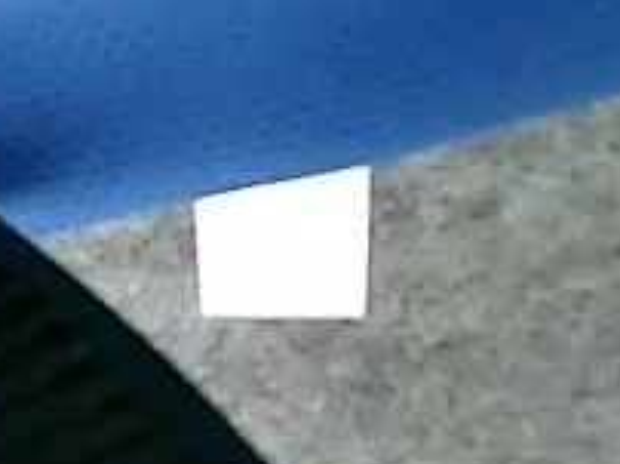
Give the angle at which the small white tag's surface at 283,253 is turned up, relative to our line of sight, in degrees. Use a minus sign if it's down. -47
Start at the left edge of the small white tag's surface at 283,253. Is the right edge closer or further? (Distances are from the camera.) further
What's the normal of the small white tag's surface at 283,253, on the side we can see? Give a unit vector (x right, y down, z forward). x=0.27, y=0.69, z=-0.67
